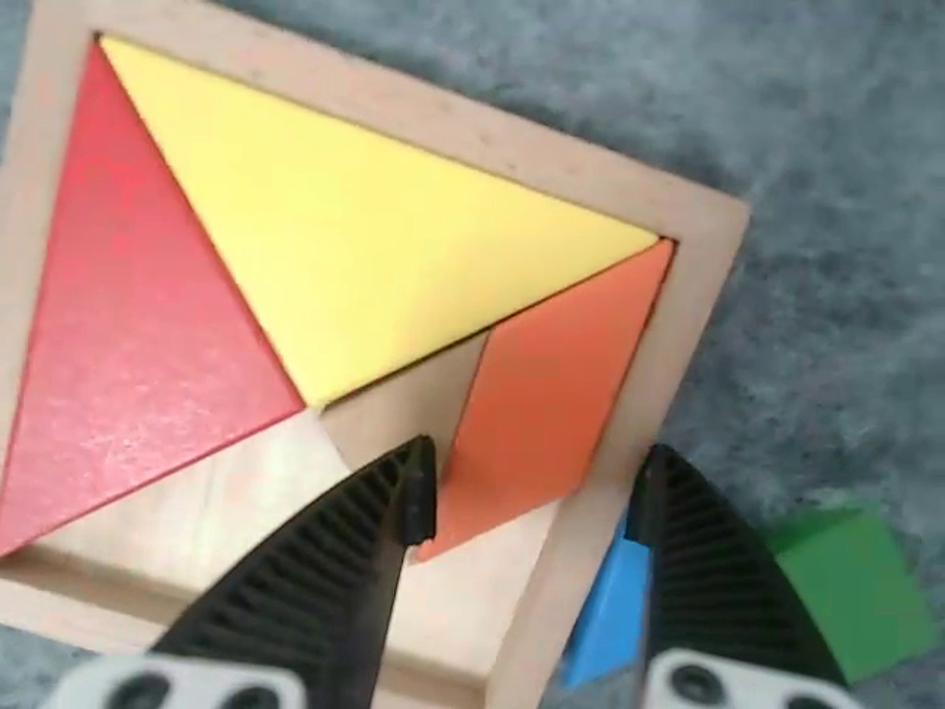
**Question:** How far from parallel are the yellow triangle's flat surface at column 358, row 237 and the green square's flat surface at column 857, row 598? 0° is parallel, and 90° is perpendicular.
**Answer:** 3°.

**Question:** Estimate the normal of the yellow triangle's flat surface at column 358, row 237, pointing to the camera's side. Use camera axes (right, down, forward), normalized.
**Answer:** x=0.01, y=0.26, z=-0.97

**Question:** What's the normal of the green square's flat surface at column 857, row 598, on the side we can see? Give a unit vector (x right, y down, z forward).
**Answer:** x=0.02, y=0.21, z=-0.98

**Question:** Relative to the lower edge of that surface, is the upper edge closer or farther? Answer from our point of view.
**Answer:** Closer.

